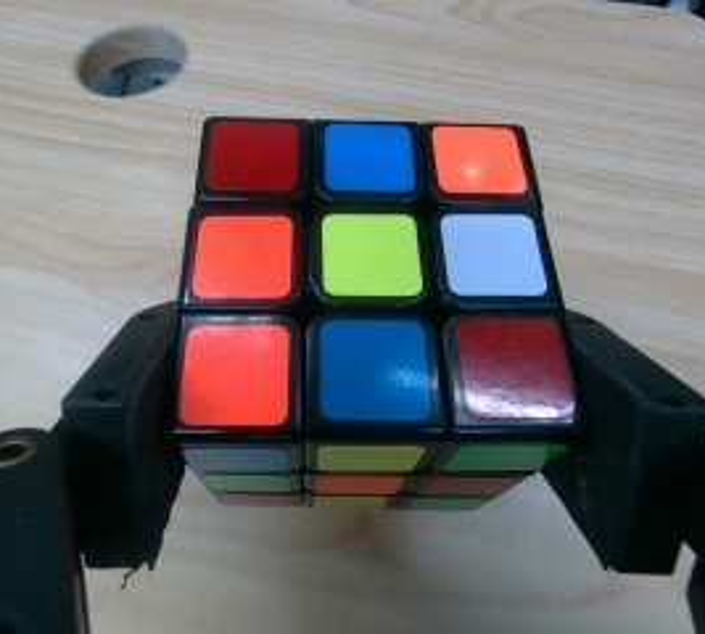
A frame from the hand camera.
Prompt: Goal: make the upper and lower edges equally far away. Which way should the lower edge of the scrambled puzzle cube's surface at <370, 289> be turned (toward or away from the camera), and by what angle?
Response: turn it away from the camera by 26°

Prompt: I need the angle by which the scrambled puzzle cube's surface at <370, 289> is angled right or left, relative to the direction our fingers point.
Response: left by 2°

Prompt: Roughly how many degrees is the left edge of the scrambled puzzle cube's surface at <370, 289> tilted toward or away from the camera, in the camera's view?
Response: toward the camera by 6°

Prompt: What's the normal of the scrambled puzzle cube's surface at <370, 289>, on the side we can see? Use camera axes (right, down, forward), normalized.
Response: (0.06, -0.40, -0.91)

